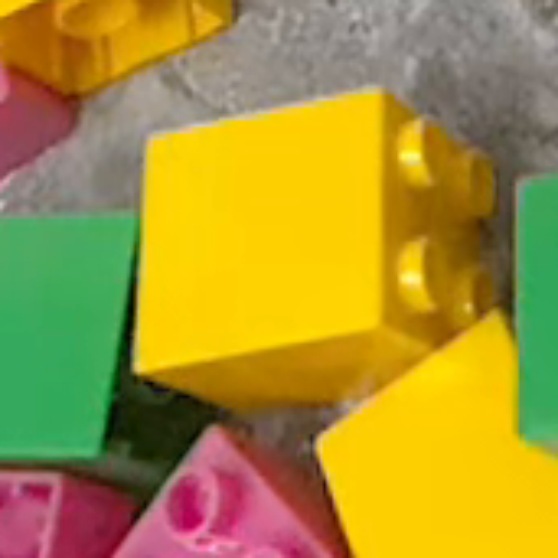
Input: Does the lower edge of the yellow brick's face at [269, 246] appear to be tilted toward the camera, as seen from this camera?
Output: yes
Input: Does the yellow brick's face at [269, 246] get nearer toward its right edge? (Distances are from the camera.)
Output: yes
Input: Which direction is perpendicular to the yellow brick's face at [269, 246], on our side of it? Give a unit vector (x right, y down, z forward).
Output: (-0.49, -0.25, -0.83)
